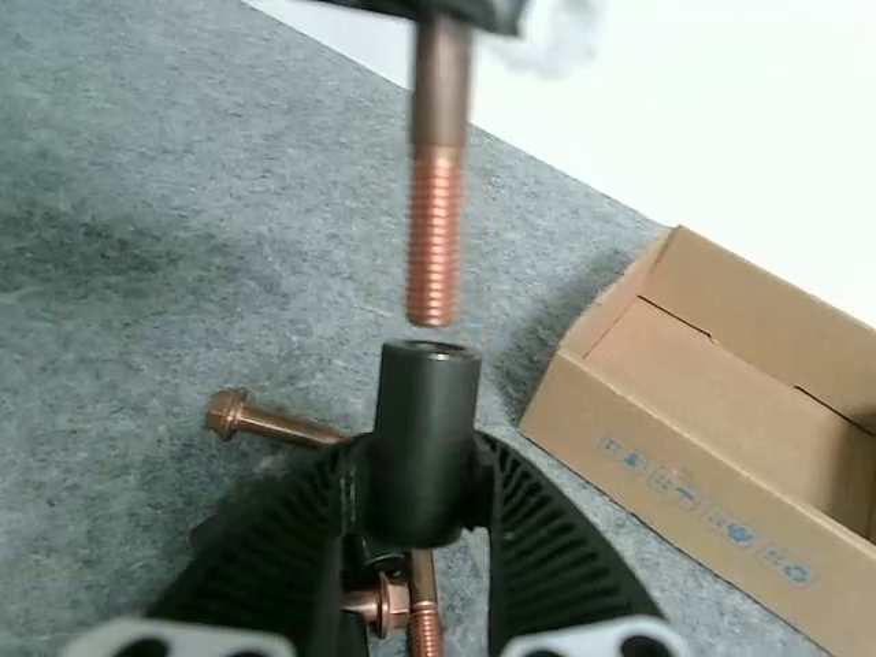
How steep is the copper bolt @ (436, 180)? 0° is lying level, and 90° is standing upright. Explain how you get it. Ends: lower (428, 326); upper (445, 15)
Axis, upper to lower (right, down, forward): (-0.06, 0.95, 0.29)
Up: (0.23, -0.72, -0.65)
Result: 63°
